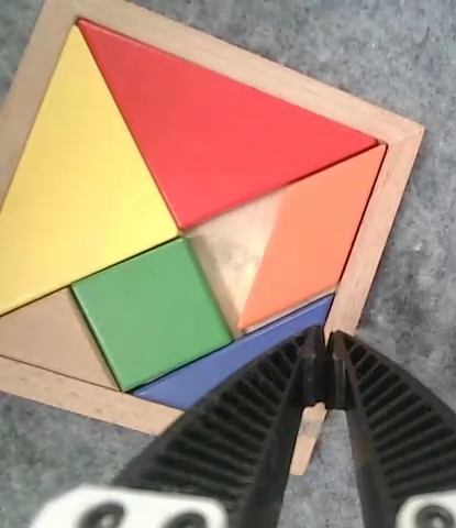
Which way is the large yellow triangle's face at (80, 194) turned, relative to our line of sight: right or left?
left

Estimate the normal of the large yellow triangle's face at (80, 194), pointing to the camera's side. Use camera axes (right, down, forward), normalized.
[-0.11, 0.00, -0.99]

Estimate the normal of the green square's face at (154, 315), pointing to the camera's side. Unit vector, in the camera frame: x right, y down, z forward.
[-0.11, 0.01, -0.99]

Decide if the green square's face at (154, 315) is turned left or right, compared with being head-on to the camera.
left

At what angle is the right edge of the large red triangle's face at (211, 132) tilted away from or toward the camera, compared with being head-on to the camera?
toward by 7°

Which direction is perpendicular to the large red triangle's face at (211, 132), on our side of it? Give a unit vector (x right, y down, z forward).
[-0.09, -0.01, -1.00]

